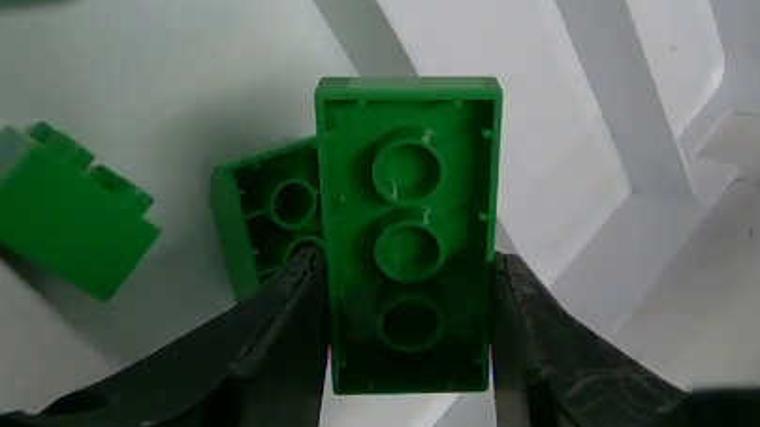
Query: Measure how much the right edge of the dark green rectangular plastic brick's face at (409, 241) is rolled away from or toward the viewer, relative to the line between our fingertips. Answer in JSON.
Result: {"direction": "away", "degrees": 5}
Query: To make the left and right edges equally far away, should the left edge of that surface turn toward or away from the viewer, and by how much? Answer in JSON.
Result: {"turn": "away", "degrees": 3}
